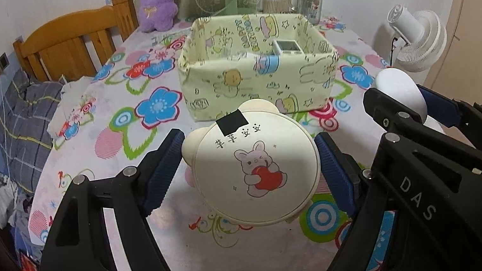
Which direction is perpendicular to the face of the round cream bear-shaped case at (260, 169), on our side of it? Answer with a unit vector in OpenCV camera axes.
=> (-0.06, -0.49, -0.87)
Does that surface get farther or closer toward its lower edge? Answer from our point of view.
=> closer
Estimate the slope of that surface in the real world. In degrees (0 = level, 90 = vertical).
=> 7 degrees
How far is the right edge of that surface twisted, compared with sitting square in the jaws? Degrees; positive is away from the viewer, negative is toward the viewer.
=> -3
